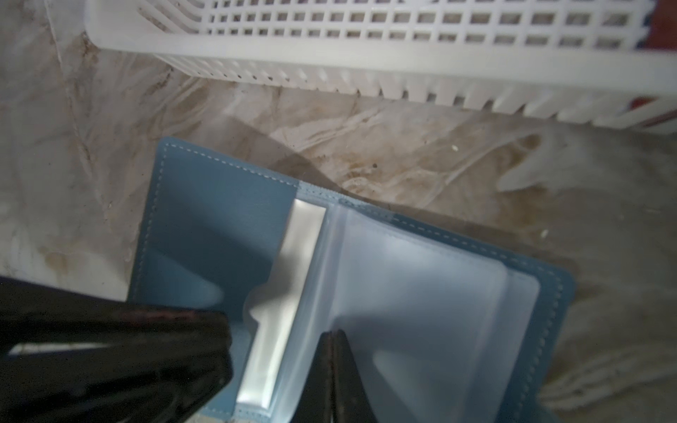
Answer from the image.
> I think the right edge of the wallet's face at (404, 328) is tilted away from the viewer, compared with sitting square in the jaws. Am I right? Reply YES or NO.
NO
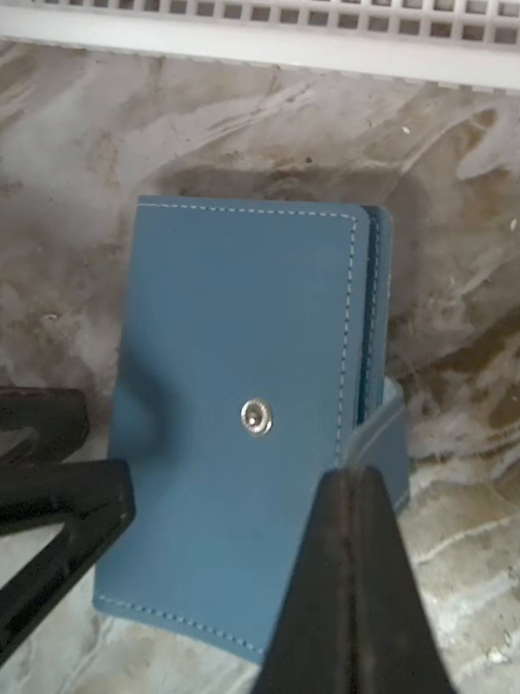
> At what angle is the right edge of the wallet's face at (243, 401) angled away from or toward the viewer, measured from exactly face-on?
28 degrees toward
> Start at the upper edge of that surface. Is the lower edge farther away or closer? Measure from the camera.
farther away
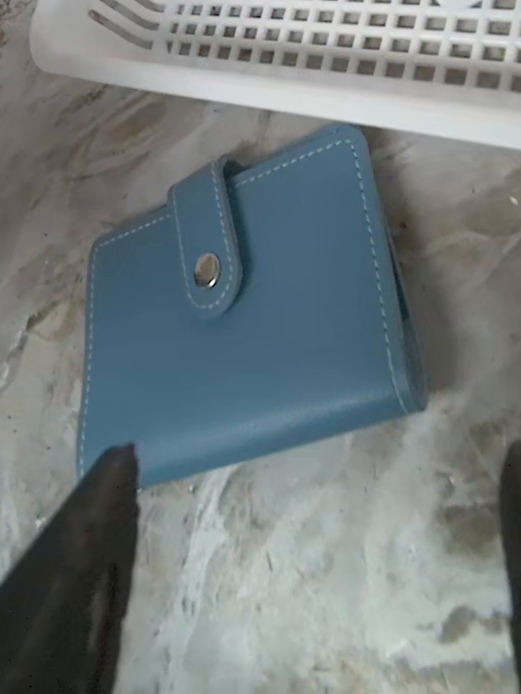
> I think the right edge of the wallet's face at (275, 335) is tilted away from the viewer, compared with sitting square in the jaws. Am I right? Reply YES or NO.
NO
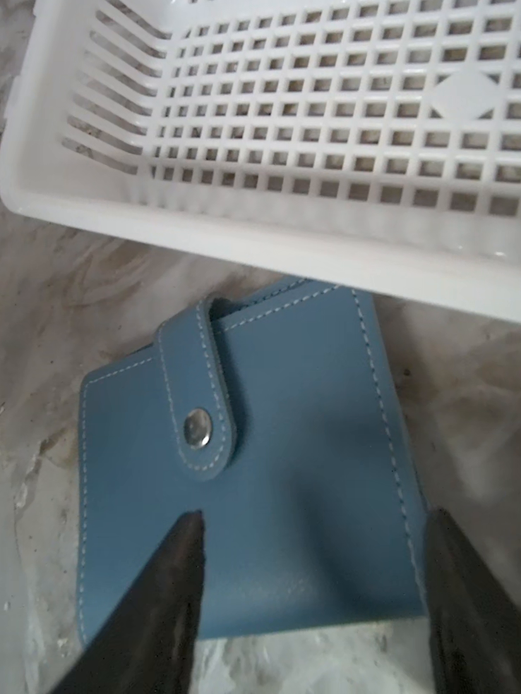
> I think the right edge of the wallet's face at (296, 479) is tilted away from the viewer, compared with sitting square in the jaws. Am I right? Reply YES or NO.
NO
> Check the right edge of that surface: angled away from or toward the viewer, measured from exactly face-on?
toward
